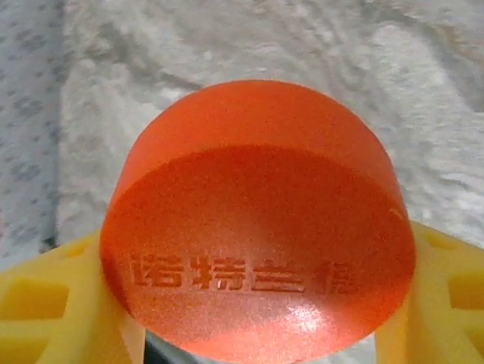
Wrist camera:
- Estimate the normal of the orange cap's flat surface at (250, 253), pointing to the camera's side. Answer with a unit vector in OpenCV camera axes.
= [-0.05, 0.60, -0.80]
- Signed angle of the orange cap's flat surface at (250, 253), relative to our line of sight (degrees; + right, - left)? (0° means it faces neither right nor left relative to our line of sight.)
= -3
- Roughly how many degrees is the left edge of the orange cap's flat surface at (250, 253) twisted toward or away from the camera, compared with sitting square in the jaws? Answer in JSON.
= {"direction": "away", "degrees": 2}
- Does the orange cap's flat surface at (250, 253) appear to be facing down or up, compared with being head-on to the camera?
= Down.
